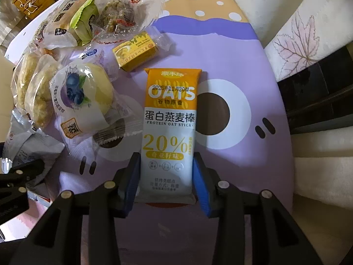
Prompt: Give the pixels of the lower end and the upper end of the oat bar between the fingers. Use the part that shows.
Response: (163, 206) and (174, 66)

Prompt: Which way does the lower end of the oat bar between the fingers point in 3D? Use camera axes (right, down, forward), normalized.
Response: x=-0.07, y=1.00, z=-0.06

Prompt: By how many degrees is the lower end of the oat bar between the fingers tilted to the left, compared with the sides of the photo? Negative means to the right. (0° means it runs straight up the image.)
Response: 5

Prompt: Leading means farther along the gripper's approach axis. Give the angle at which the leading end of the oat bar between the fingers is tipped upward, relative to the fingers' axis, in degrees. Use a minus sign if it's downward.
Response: 66

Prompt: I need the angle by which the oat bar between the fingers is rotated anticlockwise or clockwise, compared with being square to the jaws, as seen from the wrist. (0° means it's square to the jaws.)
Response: 5° clockwise

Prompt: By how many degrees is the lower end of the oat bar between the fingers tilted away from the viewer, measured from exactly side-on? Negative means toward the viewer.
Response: -2

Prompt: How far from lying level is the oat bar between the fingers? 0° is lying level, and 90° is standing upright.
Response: 0°

